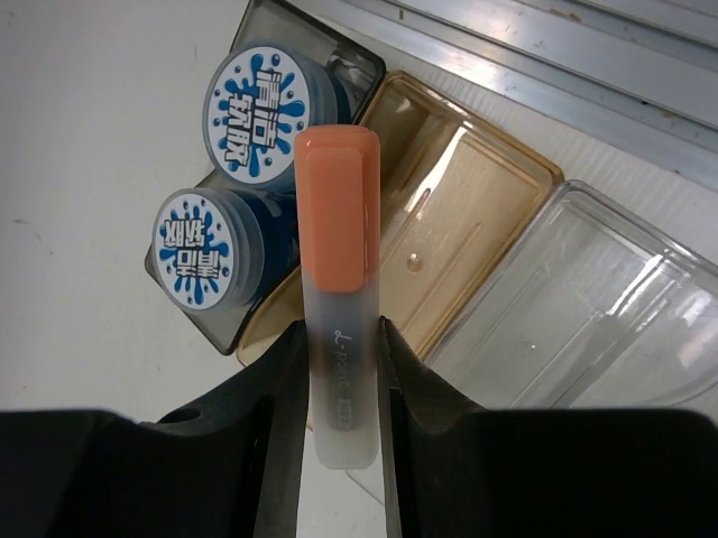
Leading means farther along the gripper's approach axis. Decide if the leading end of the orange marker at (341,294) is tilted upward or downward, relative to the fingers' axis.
up
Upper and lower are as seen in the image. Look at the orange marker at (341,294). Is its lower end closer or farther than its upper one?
farther
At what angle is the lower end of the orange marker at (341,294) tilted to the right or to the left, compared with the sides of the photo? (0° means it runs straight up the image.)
right by 1°
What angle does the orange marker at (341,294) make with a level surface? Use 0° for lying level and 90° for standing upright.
13°
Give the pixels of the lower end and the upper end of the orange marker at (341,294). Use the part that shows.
(344,468) and (338,126)
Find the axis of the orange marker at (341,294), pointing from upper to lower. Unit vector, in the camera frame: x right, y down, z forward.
[0.00, 0.92, 0.38]
